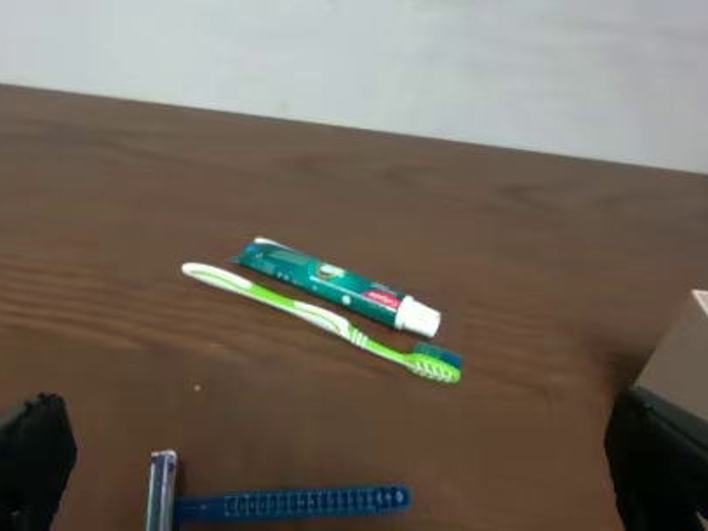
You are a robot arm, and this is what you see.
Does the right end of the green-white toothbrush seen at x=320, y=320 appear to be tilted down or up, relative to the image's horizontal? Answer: down
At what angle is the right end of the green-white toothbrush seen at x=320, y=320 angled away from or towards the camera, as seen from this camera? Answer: 16 degrees towards
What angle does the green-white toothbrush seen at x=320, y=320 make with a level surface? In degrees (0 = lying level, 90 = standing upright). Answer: 0 degrees
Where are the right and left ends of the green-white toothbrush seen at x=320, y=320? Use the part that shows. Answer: x=459, y=380 and x=185, y=261
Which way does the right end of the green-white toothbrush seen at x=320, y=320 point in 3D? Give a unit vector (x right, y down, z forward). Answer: x=0.90, y=0.35, z=-0.24
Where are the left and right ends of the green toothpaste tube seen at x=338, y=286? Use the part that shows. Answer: x=240, y=245 and x=438, y=327
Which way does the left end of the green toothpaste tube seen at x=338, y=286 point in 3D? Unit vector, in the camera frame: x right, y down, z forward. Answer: x=-0.87, y=-0.34, z=0.35
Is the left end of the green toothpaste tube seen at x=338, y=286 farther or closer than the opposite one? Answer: farther
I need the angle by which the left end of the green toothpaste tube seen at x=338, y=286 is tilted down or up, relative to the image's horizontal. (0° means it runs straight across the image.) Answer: 22 degrees up
